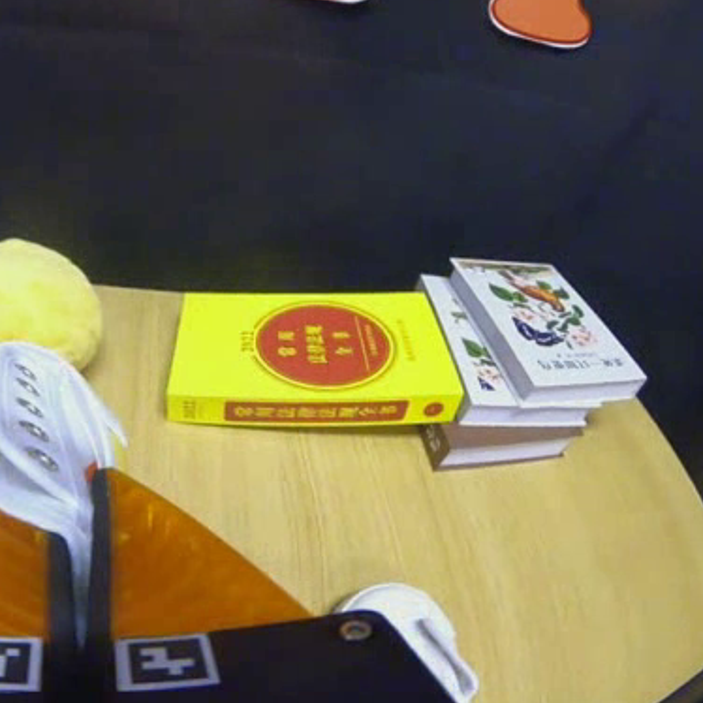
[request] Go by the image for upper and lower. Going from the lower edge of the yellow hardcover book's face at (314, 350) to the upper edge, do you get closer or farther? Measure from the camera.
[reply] Farther
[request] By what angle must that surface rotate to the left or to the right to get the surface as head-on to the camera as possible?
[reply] Turn it 8° to the left
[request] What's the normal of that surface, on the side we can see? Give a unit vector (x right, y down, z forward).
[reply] (0.13, -0.74, -0.66)
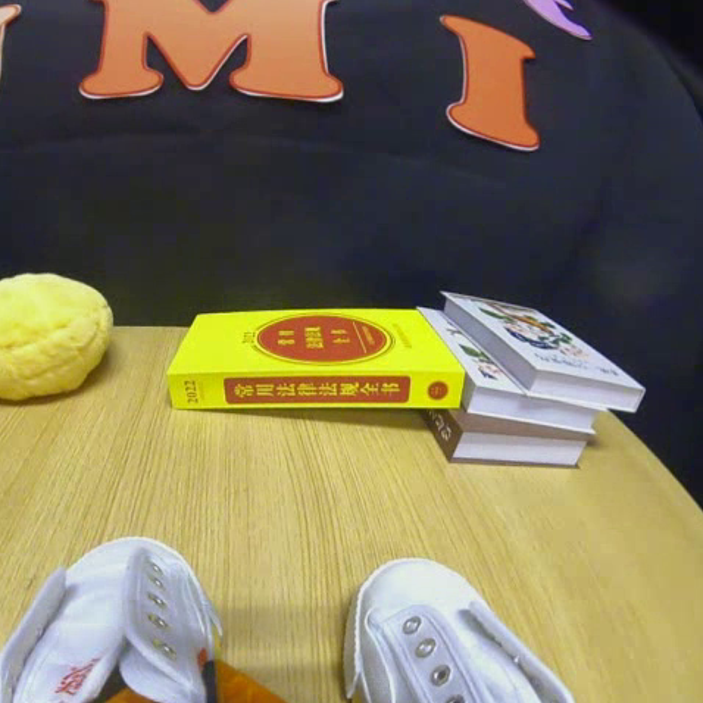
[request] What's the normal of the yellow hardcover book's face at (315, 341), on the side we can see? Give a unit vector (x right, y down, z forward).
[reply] (0.03, -0.90, -0.43)
